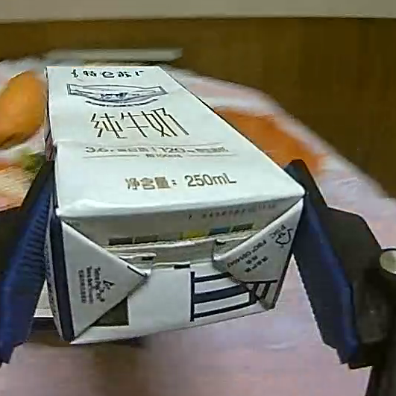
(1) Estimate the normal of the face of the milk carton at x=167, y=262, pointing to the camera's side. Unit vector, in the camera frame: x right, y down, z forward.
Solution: x=0.29, y=0.42, z=-0.86
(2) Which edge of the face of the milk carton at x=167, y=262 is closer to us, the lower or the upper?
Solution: upper
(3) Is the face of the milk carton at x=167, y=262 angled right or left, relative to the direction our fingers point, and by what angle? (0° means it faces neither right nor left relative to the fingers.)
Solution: 14 degrees right
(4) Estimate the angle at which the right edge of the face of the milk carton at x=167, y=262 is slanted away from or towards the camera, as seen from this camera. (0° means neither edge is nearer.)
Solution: 16 degrees away
